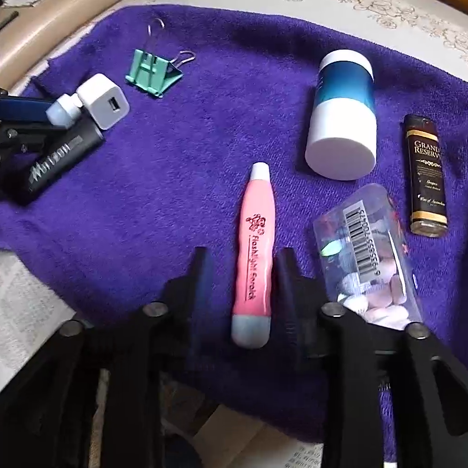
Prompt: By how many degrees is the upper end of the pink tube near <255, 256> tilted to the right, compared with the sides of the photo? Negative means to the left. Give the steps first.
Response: Ends: upper <258, 162>; lower <250, 348>
Result: 3

